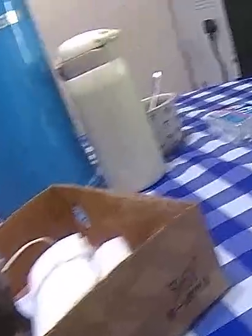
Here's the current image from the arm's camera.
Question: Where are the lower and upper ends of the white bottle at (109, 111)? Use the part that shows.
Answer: (138, 191) and (83, 32)

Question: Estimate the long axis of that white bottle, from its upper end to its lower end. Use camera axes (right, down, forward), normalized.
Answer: (0.37, 0.88, 0.29)

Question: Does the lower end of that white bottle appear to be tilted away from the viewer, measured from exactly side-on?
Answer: yes

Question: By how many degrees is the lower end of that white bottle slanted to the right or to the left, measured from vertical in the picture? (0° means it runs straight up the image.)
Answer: 19 degrees right

